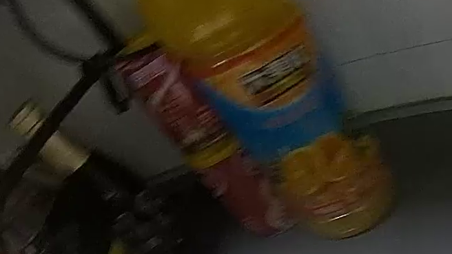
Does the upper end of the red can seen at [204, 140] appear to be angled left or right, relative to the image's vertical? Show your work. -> Ends: upper [129, 47]; lower [279, 236]
Result: left
